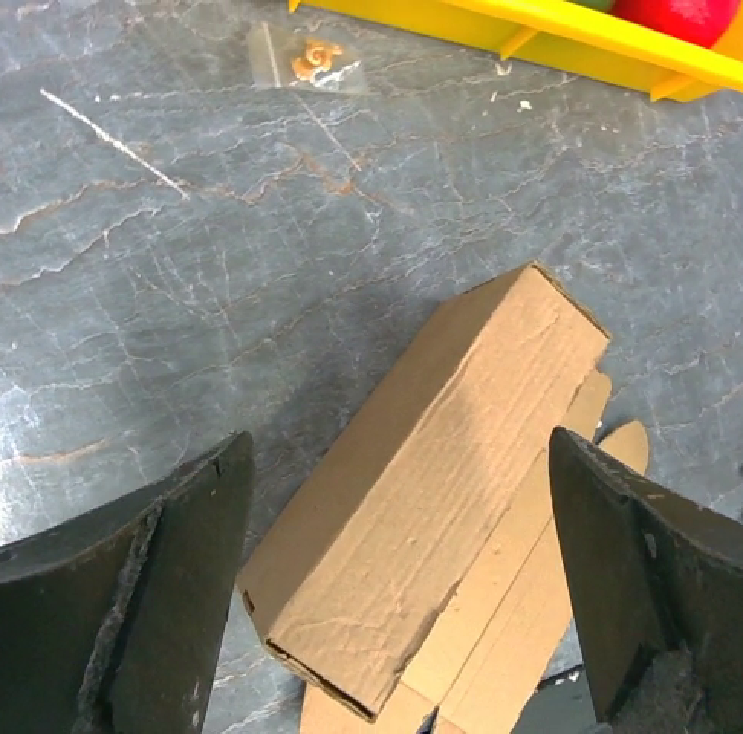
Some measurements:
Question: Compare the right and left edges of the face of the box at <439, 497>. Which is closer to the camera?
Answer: left

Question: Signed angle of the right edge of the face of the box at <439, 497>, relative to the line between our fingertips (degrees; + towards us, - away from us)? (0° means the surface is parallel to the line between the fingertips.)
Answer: -20

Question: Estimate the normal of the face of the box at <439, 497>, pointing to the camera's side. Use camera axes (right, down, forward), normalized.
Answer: x=0.29, y=-0.13, z=-0.95

